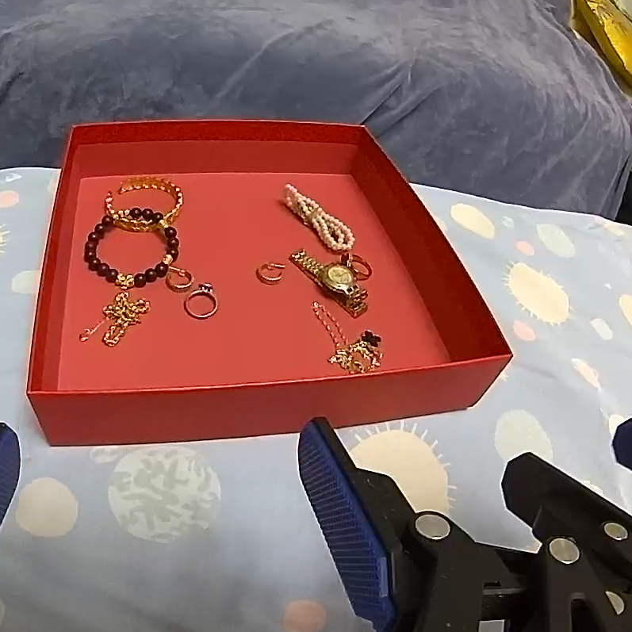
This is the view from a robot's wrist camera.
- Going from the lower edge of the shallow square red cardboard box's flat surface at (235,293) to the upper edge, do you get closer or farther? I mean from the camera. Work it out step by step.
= Normal (right, down, forward): (0.23, -0.64, -0.73)
Result: farther
